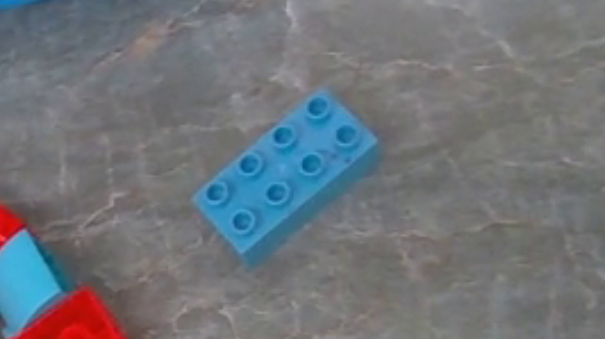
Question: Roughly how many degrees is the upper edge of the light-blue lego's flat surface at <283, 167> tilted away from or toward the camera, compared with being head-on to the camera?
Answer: 25° away

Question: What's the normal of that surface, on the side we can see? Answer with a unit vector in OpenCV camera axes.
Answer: (-0.14, -0.42, -0.90)

